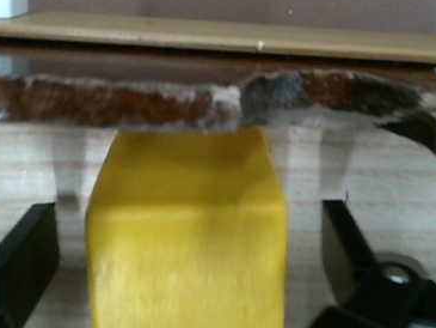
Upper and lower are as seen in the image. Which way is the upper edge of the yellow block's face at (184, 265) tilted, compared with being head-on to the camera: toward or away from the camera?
Toward the camera

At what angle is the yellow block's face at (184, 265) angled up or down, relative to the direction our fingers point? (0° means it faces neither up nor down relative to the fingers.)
Down by 4°

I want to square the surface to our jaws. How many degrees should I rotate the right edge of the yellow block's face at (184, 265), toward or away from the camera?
Turn it toward the camera by 3°

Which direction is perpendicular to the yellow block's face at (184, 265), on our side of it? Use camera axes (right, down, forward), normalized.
[0.06, 0.42, -0.91]

